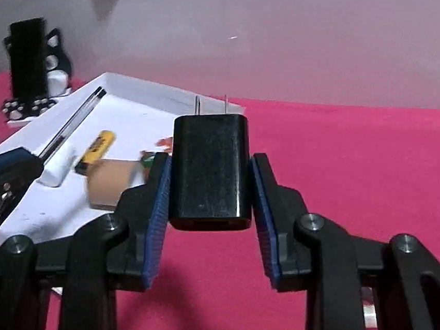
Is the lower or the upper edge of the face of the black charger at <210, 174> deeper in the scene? The upper edge.
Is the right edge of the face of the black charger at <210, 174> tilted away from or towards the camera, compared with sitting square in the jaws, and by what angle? 6° towards the camera.
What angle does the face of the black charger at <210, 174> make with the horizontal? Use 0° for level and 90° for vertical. 21°.
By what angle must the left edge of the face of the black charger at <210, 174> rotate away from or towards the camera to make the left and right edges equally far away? Turn it 6° towards the camera.
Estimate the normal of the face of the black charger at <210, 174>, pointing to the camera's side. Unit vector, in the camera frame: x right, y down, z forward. x=-0.08, y=-0.39, z=-0.92
